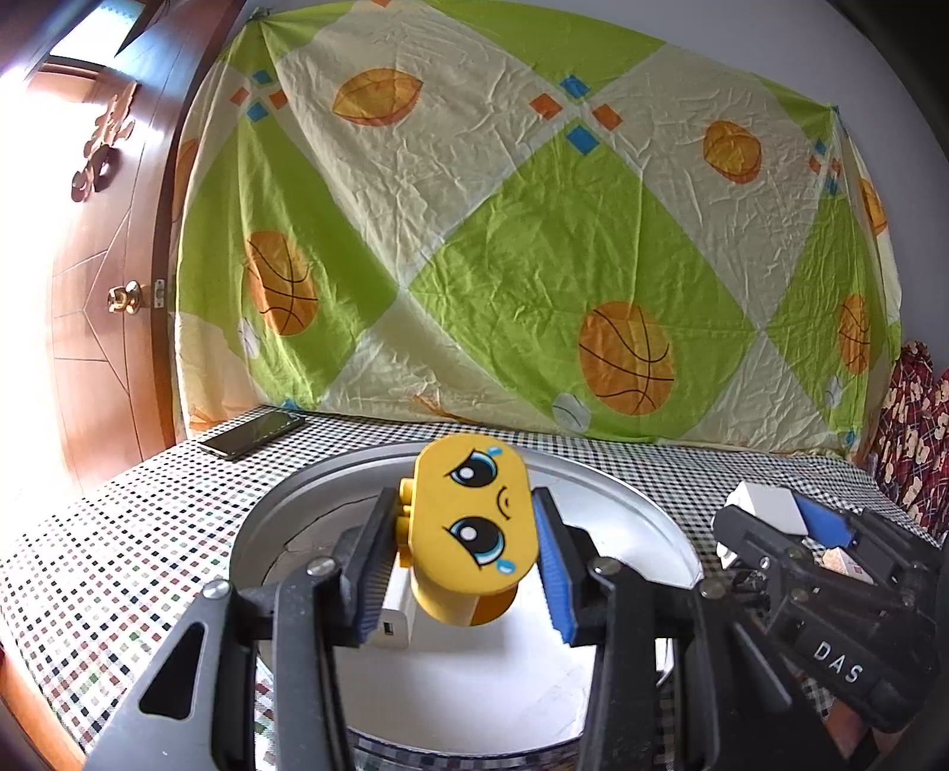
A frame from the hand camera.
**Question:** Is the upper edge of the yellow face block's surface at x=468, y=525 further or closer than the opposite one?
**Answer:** further

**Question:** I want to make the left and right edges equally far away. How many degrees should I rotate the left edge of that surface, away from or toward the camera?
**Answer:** turn it 3 degrees away from the camera

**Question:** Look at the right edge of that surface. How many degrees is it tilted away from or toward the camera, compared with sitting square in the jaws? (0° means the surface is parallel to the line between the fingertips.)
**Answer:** 1 degree away from the camera

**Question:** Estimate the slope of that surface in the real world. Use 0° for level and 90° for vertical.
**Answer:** 26 degrees

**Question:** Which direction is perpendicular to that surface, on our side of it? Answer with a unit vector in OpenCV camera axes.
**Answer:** (0.06, -0.78, -0.62)

